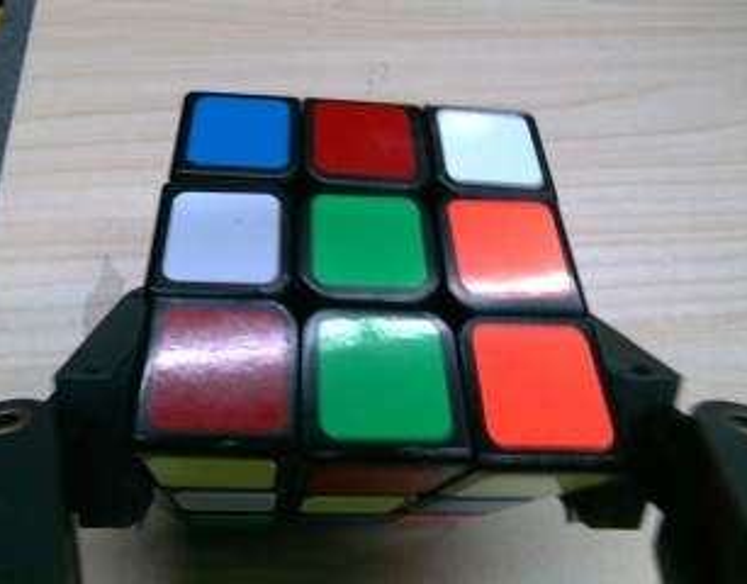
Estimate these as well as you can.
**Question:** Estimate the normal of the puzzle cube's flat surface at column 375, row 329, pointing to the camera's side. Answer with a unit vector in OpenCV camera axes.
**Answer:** (0.17, -0.50, -0.85)

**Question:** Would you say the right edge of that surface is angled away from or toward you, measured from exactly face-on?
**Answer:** Away.

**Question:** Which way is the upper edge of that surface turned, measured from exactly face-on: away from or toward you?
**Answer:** Away.

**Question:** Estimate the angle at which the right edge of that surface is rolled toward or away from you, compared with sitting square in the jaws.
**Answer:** 3 degrees away.

